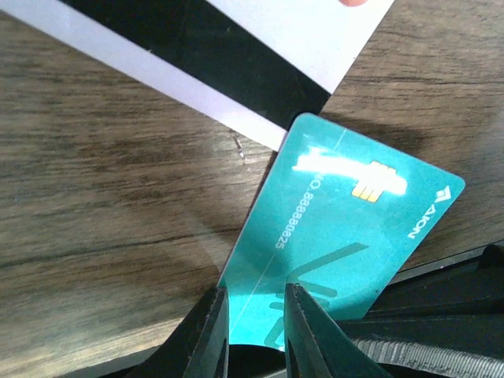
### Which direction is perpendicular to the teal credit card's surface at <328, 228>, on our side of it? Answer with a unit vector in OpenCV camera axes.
[0.09, 0.48, -0.87]

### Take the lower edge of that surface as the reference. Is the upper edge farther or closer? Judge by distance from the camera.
closer

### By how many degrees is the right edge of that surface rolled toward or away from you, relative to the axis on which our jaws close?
away from me by 6°

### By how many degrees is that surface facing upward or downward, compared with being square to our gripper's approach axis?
downward by 5°

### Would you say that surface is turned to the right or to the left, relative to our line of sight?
to the right

